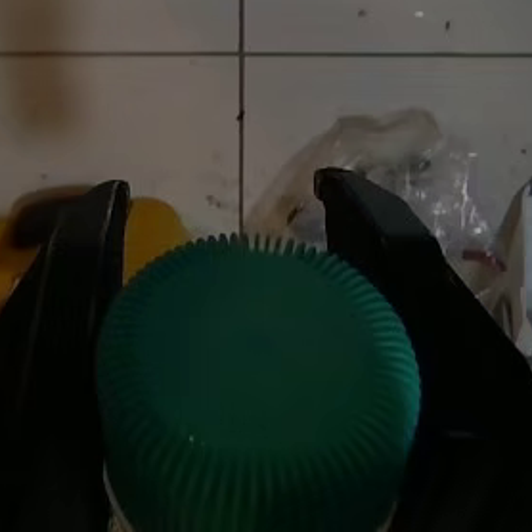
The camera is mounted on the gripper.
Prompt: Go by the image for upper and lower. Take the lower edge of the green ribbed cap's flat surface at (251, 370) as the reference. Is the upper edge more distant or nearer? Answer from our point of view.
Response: More distant

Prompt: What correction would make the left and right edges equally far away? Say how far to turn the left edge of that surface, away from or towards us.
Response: Turn it 2 deg away from us

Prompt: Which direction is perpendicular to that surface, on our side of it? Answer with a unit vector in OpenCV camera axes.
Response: (0.05, -0.58, -0.81)

